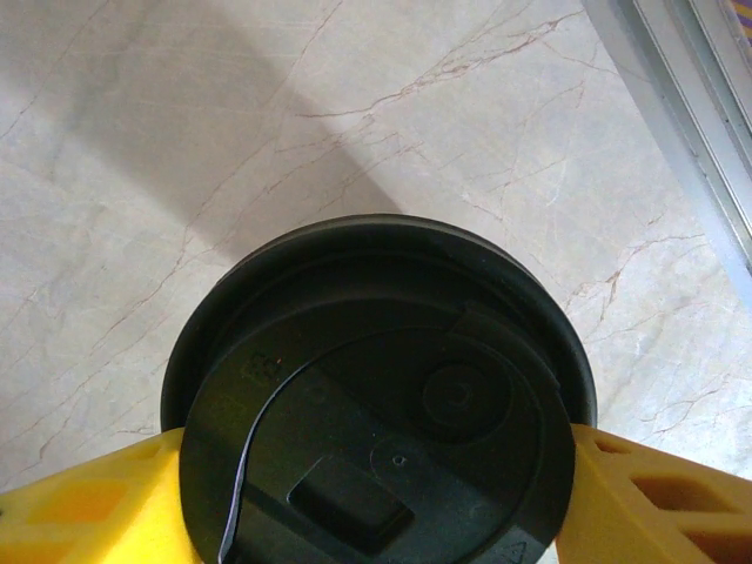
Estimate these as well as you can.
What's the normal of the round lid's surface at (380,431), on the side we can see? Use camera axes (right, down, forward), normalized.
x=0.04, y=0.20, z=-0.98

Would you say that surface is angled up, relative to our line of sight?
nope

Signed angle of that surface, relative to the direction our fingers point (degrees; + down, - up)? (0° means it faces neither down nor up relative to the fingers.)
-14

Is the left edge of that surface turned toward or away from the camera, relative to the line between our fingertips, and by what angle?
toward by 2°

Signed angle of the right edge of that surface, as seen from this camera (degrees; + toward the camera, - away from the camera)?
-3

